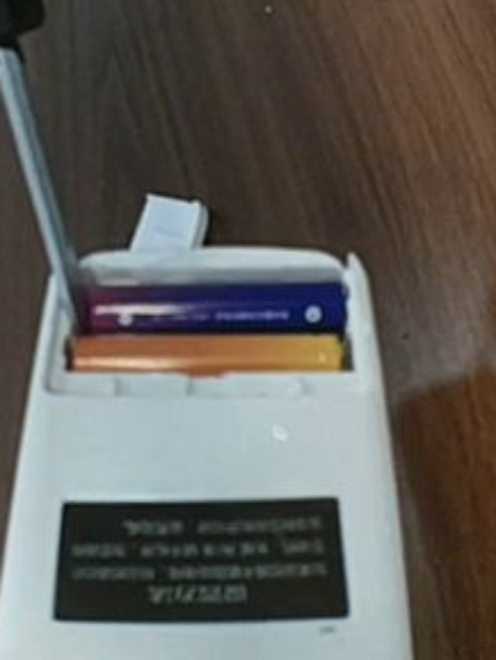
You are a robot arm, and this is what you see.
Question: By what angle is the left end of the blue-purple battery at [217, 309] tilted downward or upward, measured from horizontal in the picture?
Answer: 1 degree downward.

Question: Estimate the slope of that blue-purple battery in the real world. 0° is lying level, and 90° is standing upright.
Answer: 37 degrees.

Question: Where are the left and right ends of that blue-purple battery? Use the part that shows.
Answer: [88, 310] and [346, 308]

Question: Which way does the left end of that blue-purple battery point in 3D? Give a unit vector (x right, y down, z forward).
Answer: (-1.00, 0.01, -0.02)

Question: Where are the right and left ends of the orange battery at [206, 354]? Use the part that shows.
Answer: [341, 355] and [72, 352]

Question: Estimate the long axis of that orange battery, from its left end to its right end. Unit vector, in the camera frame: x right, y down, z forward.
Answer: (1.00, 0.01, 0.03)

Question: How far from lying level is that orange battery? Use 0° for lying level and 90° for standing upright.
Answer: 38 degrees.

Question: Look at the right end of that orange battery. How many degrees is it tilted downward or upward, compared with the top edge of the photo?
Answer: 1 degree downward.

